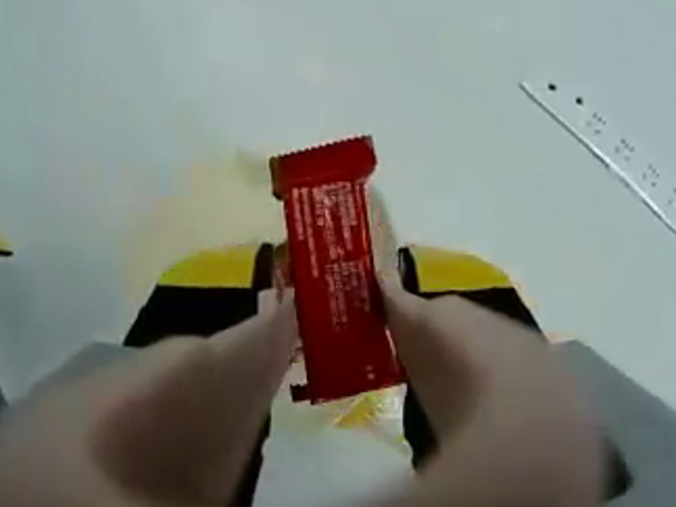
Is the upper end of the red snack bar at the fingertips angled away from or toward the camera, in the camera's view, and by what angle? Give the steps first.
Ends: upper column 313, row 144; lower column 357, row 397
Axis, lower to upper (right, down, forward): x=-0.16, y=-0.99, z=-0.03
Result: 5 deg toward
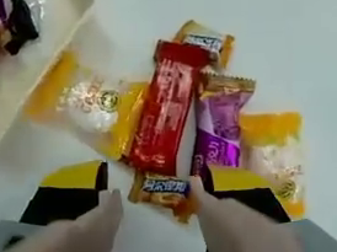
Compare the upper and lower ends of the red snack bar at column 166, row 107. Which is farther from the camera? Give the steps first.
Ends: upper column 184, row 42; lower column 147, row 172
Axis, lower to upper (right, down, forward): x=0.26, y=-0.95, z=0.17
Result: Upper
